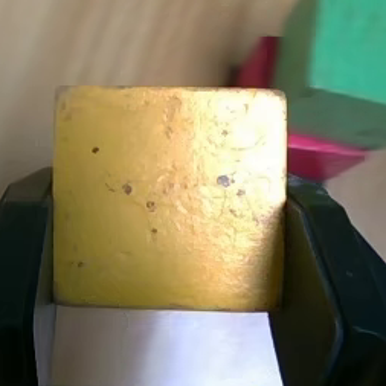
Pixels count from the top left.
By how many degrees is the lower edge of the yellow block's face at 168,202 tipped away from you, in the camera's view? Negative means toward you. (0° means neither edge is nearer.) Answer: 2
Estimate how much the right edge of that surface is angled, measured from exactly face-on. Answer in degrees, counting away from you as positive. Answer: 3
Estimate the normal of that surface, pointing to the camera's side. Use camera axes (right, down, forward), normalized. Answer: (0.09, 0.02, -1.00)
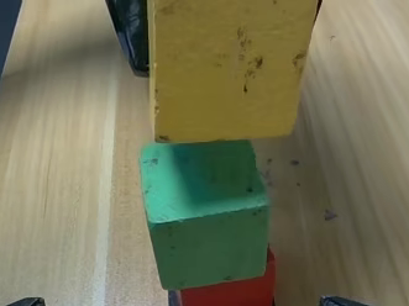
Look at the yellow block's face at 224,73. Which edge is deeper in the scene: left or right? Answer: right
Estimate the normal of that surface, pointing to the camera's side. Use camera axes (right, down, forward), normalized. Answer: (0.16, 0.42, -0.89)
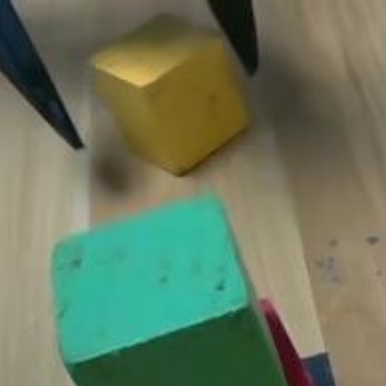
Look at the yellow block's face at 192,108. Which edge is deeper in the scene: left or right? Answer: right
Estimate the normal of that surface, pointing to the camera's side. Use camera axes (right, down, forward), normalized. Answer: (0.42, 0.36, -0.83)
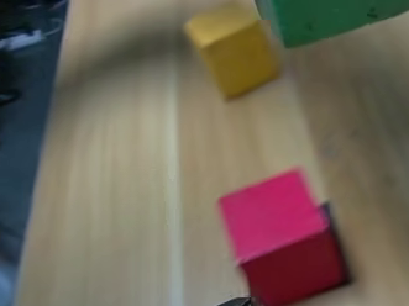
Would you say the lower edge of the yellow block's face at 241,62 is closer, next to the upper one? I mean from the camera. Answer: no
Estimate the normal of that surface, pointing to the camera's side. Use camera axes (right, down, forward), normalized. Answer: (0.30, 0.48, -0.83)
